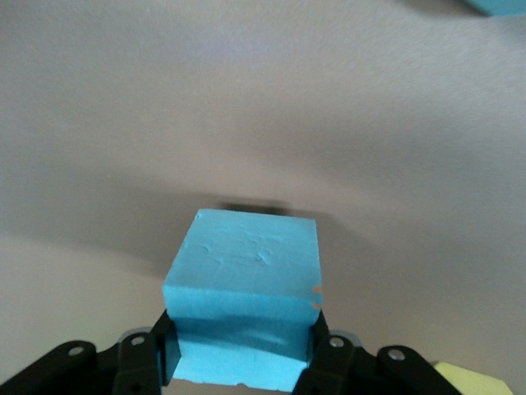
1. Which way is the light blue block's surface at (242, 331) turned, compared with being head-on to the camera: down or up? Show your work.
Normal (right, down, forward): [-0.05, 0.44, -0.90]
Result: Down
